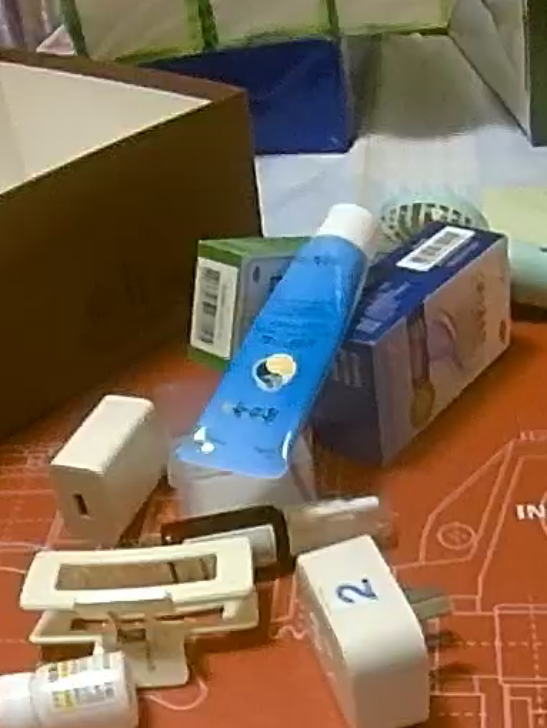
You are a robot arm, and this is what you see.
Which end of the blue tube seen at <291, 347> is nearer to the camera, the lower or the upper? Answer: lower
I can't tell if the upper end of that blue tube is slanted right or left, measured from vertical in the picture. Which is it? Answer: right
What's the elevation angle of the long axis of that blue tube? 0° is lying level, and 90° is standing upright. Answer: 22 degrees
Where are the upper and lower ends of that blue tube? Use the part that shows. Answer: <362, 207> and <221, 488>
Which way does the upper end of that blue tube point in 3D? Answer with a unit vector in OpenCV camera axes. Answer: (0.40, -0.80, 0.45)
